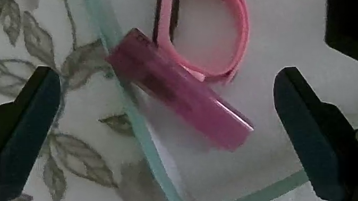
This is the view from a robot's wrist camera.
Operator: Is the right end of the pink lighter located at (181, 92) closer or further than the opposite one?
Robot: further
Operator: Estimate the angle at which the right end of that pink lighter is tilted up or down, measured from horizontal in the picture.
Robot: down by 39 degrees
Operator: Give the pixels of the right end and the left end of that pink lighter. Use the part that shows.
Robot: (245, 141) and (120, 41)
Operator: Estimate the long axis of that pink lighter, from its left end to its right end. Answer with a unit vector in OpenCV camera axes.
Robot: [0.74, 0.60, 0.32]
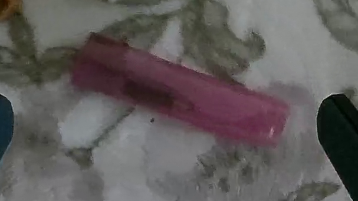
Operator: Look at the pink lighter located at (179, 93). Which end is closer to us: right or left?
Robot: left
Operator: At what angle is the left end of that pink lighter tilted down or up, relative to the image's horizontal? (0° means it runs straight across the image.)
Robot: up by 20 degrees
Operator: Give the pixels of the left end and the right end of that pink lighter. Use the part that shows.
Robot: (77, 52) and (283, 129)
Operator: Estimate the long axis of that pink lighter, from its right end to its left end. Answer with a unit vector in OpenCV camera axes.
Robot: [-0.92, -0.35, -0.20]
